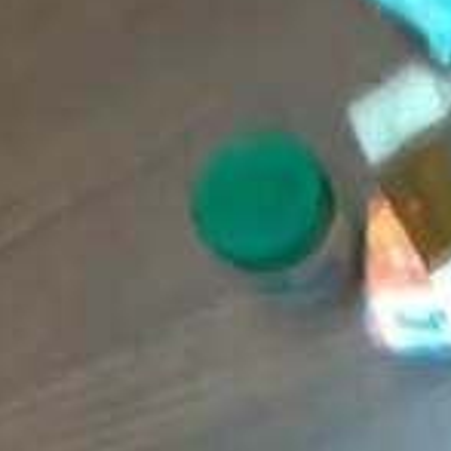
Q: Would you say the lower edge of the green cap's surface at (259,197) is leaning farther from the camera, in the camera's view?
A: No
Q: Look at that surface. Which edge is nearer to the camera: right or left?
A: The right edge
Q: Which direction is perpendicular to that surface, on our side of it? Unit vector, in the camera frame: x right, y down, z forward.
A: x=-0.33, y=-0.34, z=-0.88
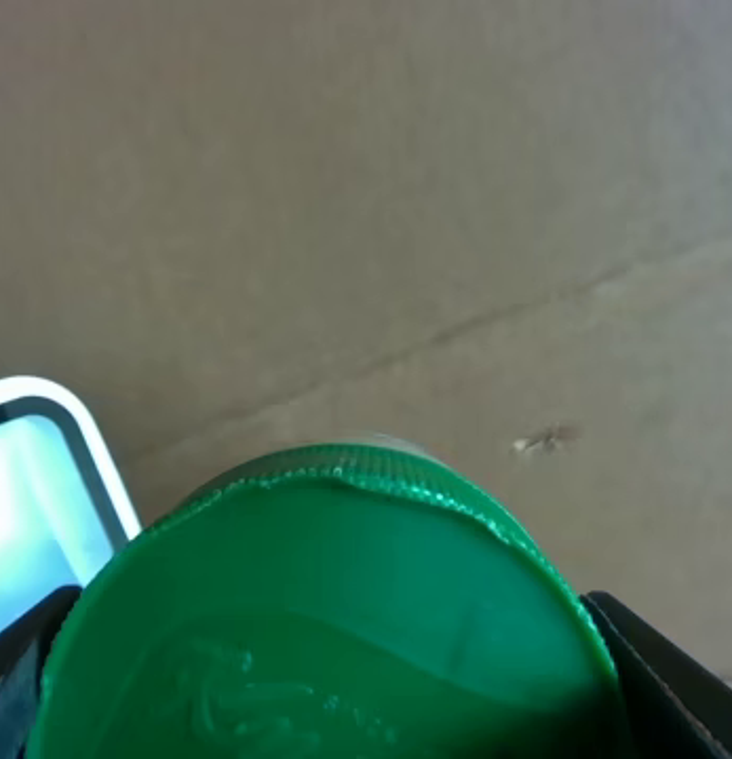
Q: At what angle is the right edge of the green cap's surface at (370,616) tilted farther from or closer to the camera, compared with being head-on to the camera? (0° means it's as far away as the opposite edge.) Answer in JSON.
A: {"direction": "closer", "degrees": 1}
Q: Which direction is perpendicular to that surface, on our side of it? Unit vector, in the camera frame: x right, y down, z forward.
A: x=-0.03, y=-0.07, z=-1.00
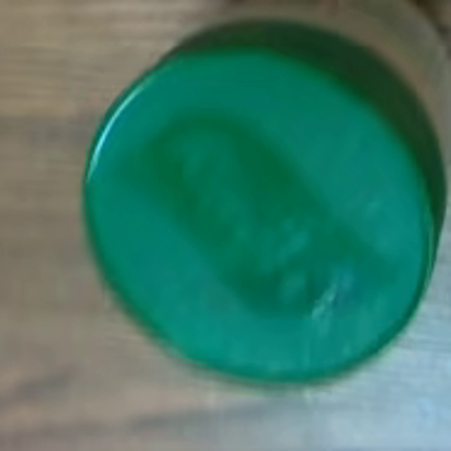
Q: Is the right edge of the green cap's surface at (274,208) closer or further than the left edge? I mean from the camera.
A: Closer
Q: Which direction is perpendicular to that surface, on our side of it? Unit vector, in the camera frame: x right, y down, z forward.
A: x=-0.27, y=0.43, z=-0.86
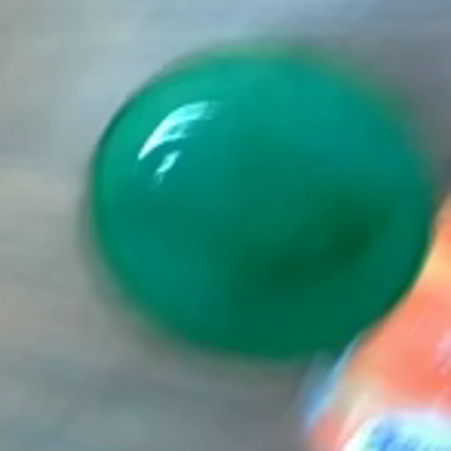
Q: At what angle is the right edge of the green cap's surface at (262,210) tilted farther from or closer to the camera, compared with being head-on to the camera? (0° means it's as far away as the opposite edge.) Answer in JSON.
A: {"direction": "none", "degrees": 0}
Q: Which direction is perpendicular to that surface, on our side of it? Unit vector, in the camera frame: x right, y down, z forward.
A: x=-0.03, y=0.18, z=-0.98
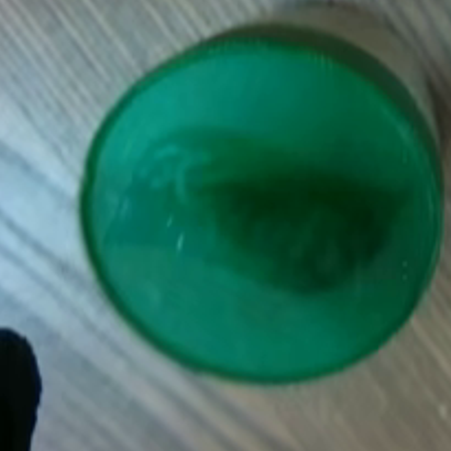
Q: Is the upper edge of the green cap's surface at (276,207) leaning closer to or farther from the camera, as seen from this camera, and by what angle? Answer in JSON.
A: {"direction": "closer", "degrees": 20}
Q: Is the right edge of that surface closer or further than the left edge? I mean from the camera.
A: Closer
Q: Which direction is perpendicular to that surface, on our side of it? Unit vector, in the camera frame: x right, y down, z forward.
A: x=-0.23, y=0.36, z=-0.90
